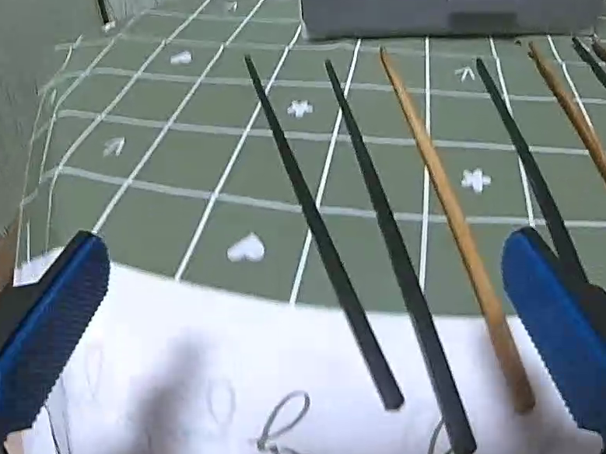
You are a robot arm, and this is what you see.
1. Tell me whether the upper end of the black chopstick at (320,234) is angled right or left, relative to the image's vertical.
left
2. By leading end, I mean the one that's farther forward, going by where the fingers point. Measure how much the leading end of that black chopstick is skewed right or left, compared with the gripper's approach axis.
17° left
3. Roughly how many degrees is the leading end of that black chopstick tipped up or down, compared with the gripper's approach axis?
18° up
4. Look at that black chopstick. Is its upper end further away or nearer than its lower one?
further away
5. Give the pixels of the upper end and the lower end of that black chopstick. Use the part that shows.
(246,56) and (397,409)
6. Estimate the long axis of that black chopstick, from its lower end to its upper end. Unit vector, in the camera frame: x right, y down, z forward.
x=-0.28, y=-0.72, z=0.64
